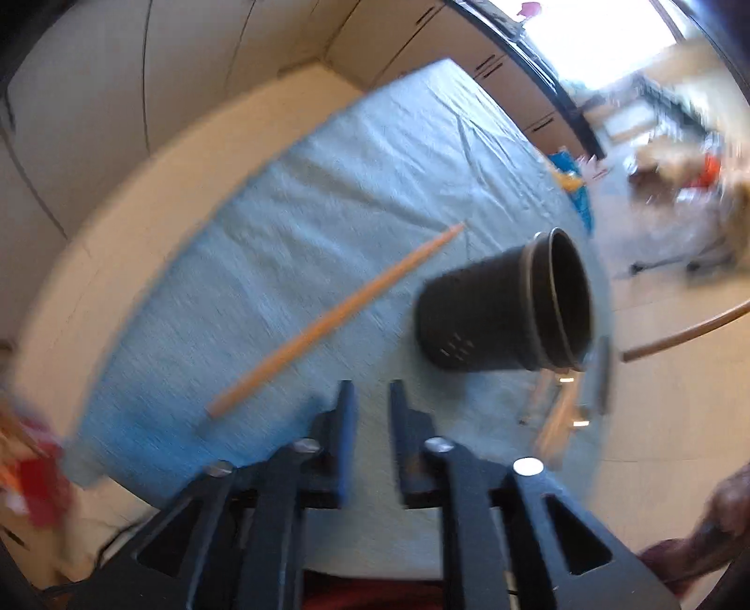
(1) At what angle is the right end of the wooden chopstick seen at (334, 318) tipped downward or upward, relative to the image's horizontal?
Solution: 37° up
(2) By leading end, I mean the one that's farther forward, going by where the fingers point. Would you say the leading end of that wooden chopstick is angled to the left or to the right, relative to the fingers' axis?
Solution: right
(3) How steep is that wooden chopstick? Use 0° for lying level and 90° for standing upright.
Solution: 0°
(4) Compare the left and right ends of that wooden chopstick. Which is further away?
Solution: right
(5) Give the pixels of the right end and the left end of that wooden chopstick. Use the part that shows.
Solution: (463, 224) and (208, 415)
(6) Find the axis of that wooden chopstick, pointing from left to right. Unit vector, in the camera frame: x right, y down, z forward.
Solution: x=0.65, y=-0.51, z=0.56
